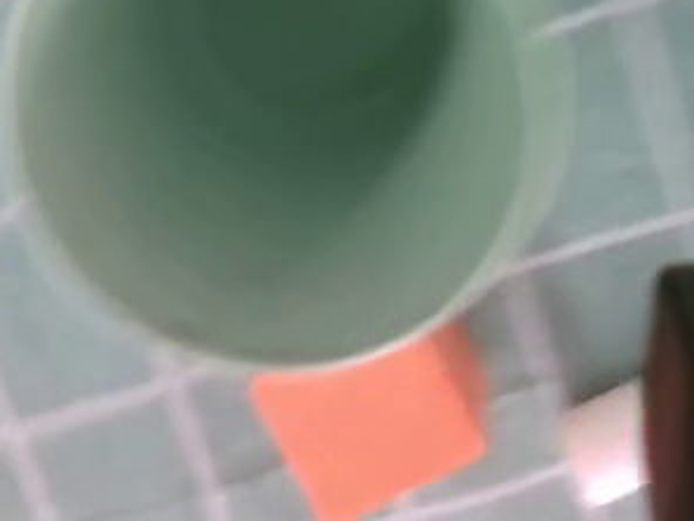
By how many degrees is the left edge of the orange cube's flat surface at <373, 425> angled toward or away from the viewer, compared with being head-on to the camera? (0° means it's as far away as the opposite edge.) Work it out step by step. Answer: Normal (right, down, forward): [-0.03, 0.39, -0.92]
Result: away by 1 degree
